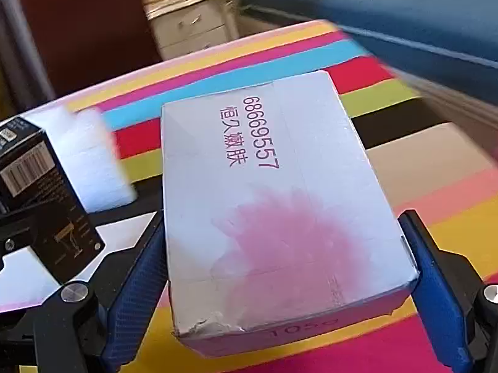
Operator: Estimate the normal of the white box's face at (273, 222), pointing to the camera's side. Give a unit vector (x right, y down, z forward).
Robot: x=-0.13, y=-0.52, z=-0.84
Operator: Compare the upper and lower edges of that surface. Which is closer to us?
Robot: Lower
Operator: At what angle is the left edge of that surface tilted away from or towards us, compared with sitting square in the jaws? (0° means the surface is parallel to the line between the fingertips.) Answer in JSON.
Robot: {"direction": "away", "degrees": 3}
